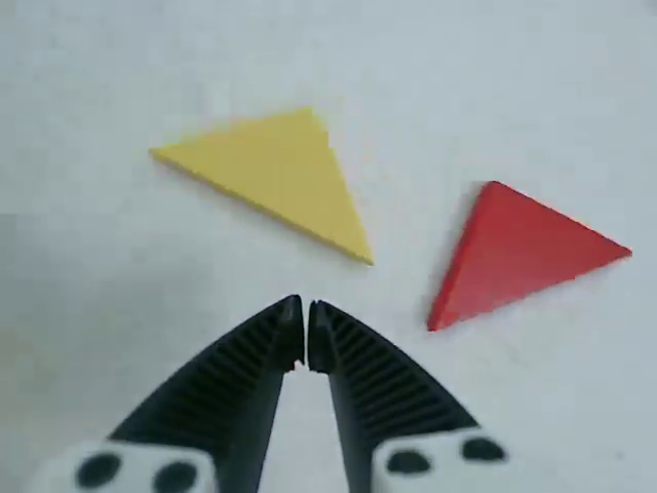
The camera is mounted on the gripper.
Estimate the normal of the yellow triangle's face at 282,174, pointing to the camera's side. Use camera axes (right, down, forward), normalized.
x=0.08, y=-0.13, z=-0.99

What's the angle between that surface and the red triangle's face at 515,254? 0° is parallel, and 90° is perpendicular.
1°

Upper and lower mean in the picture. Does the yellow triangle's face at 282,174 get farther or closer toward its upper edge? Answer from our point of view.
farther

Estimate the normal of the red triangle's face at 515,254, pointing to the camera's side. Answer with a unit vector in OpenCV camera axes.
x=0.06, y=-0.12, z=-0.99

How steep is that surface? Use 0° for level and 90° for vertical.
0°

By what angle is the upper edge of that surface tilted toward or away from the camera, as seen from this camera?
away from the camera by 7°

